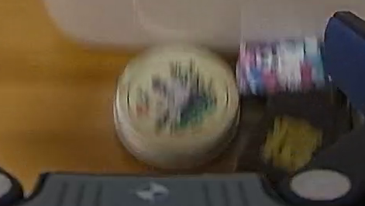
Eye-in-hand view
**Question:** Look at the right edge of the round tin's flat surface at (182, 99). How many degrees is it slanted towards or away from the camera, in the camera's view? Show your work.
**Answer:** Normal (right, down, forward): x=-0.01, y=-0.46, z=-0.89
Result: Towards by 1°.

